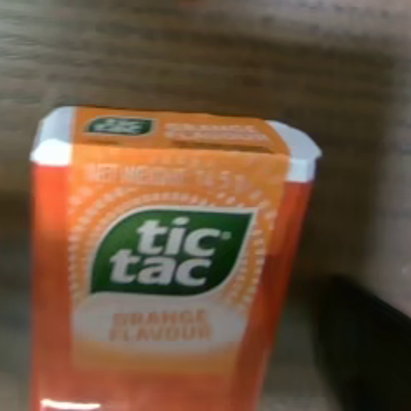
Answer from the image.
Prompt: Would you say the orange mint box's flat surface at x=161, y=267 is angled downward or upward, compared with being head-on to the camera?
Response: Downward.

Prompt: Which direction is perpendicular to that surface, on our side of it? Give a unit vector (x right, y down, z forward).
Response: x=0.17, y=0.48, z=-0.86

